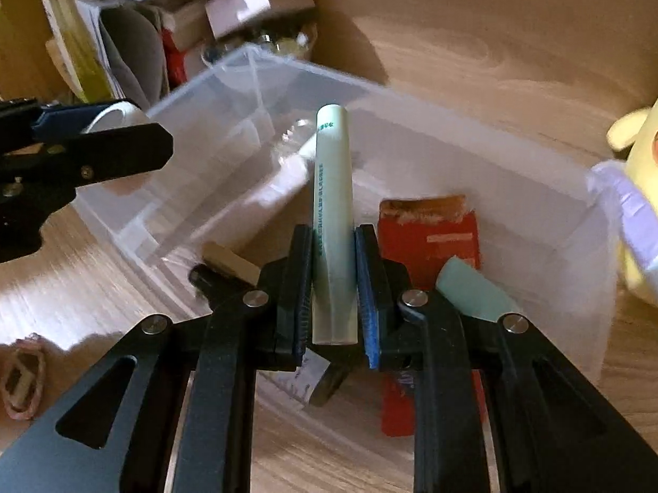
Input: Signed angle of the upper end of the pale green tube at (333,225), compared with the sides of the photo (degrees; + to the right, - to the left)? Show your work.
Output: Ends: upper (332,105); lower (334,344)
Result: -1
